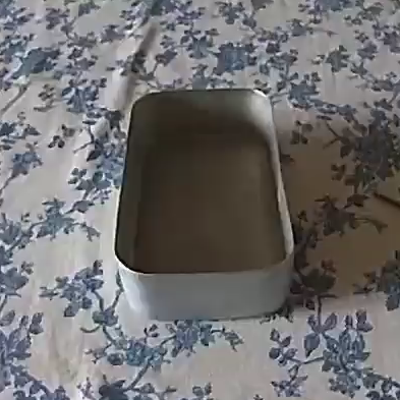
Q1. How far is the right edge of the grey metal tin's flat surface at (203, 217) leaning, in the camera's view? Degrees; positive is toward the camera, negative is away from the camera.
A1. 4

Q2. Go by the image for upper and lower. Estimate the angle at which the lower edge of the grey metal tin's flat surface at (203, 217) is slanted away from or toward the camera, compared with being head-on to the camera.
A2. toward the camera by 42 degrees

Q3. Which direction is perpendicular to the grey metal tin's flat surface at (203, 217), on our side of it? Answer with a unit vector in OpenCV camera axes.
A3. x=-0.06, y=-0.69, z=-0.72

